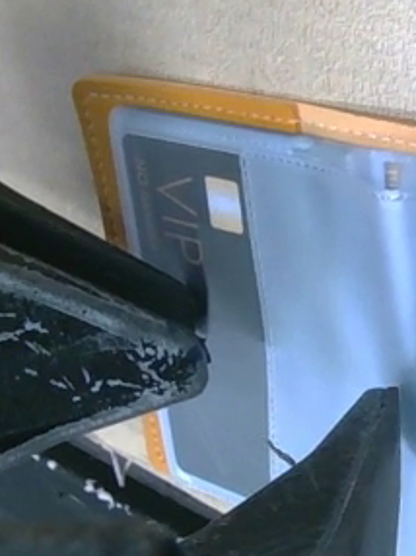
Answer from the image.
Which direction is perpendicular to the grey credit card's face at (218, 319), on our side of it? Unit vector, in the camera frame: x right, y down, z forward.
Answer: x=-0.70, y=0.34, z=-0.63
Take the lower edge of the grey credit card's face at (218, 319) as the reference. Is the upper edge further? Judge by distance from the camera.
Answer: No
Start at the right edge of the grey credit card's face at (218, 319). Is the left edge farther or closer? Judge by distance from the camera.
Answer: Farther
